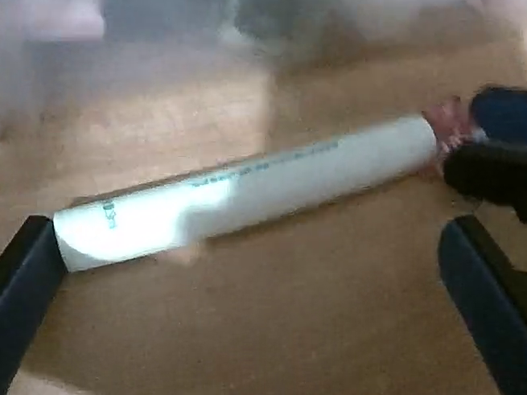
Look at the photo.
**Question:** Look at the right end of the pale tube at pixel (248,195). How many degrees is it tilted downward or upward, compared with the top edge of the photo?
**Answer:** Upward by 17 deg

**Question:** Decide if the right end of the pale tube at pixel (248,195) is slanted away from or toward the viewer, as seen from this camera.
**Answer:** Away from the viewer

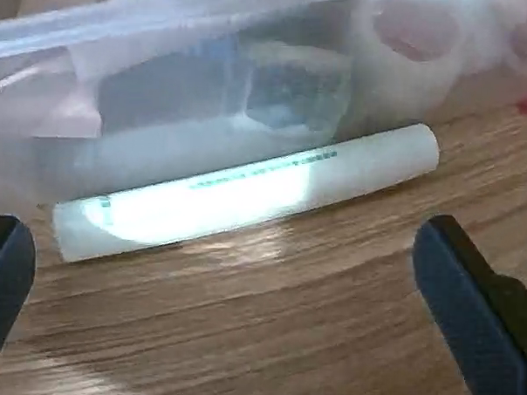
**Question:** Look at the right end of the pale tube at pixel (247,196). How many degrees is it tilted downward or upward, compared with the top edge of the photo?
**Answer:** Upward by 14 deg

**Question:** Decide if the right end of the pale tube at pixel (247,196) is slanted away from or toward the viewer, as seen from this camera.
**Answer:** Away from the viewer

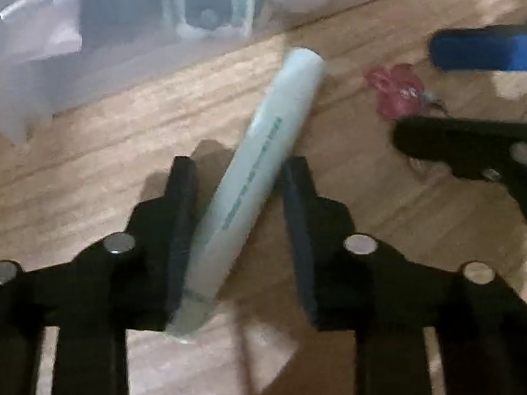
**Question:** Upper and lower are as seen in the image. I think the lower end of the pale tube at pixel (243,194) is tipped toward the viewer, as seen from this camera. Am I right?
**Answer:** Yes

